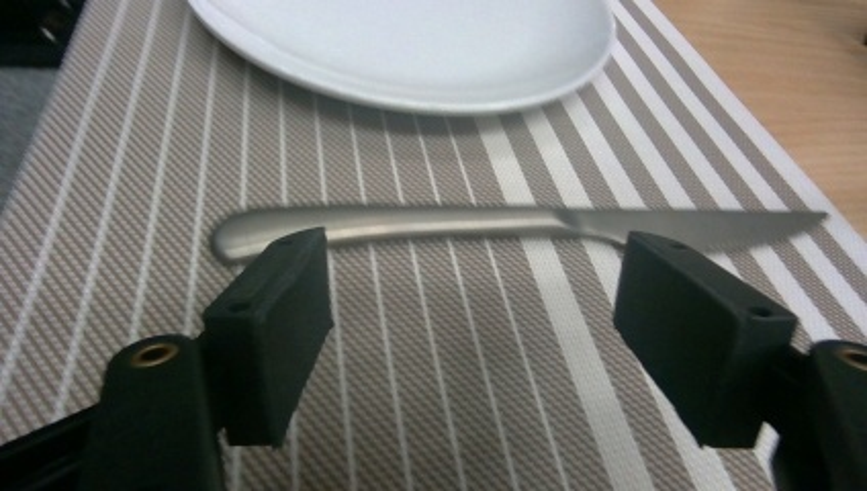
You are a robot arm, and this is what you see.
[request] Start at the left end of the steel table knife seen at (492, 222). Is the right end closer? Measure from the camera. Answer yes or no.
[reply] No.
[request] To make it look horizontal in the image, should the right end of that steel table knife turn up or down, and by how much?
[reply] Turn it 1° up.
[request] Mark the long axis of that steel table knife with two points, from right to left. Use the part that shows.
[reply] (824, 227) and (210, 219)
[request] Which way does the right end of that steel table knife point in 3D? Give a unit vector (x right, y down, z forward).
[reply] (0.98, 0.00, 0.20)
